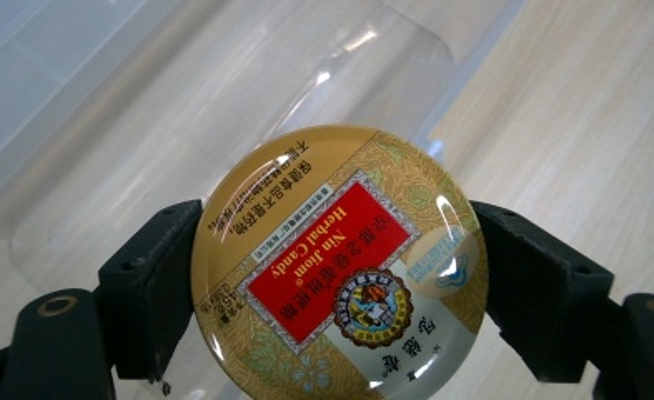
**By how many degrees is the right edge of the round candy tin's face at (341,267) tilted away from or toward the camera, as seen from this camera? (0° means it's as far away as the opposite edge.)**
6° away

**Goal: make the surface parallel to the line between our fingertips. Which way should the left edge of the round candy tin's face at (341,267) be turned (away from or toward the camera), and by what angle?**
Turn it 1° toward the camera

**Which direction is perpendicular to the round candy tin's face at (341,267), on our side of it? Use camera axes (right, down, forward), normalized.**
(0.06, -0.13, -0.99)

